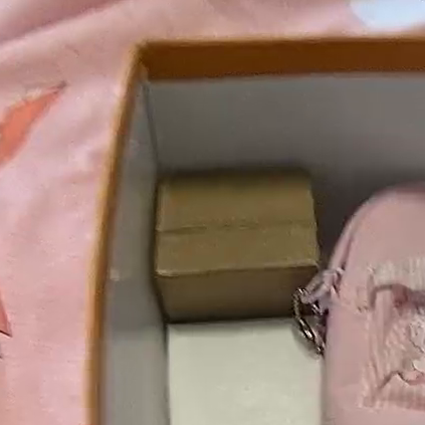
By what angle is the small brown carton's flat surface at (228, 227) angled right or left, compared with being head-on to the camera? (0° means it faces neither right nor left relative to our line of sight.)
Left by 4 degrees.
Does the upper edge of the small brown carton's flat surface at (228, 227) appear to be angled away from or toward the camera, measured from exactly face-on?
Away.
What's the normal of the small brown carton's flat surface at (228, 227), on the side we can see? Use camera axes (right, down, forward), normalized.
[-0.07, -0.59, -0.80]
